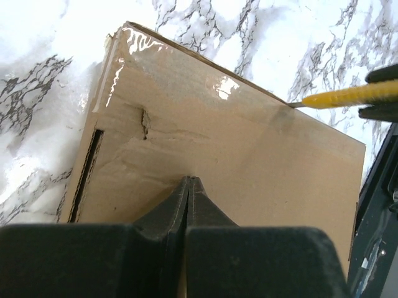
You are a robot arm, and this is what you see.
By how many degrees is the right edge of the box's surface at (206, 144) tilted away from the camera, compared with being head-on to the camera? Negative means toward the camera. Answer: 29
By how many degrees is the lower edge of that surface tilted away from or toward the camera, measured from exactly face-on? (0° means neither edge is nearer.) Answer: 0 deg.
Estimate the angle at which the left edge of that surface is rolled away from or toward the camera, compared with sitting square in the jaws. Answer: Toward by 28 deg.
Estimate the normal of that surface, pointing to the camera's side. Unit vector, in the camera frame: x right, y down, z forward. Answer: [0.46, 0.02, -0.89]
